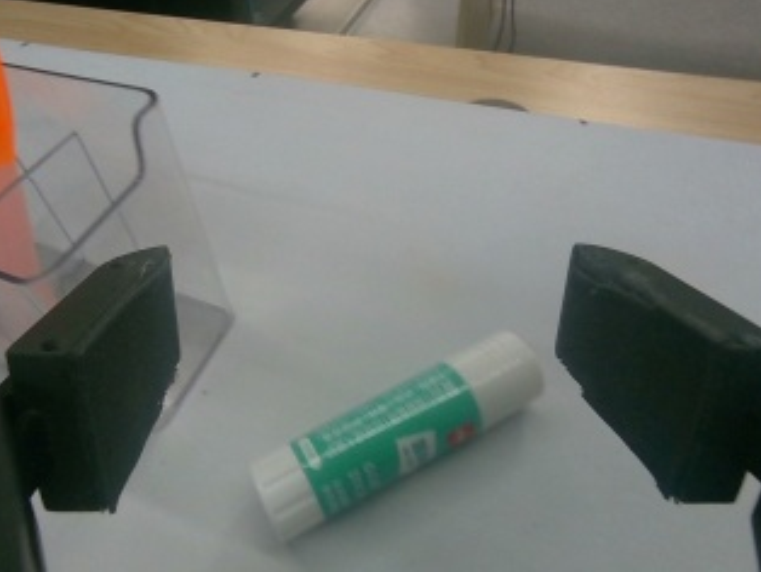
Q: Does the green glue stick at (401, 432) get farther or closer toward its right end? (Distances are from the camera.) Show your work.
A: Ends: right (535, 356); left (266, 509)
Axis, left to right (right, down, forward): x=0.85, y=-0.41, z=0.33
Result: farther
